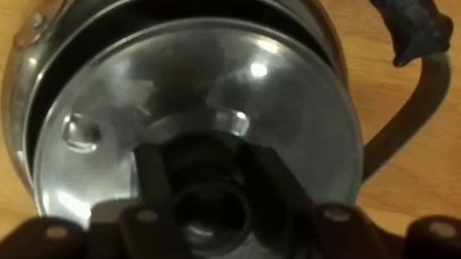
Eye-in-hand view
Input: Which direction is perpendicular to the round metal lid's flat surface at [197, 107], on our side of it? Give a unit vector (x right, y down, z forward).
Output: (0.18, 0.37, -0.91)
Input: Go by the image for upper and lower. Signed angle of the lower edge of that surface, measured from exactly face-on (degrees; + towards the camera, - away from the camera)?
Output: -20
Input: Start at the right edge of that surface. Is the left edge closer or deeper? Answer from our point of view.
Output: Closer
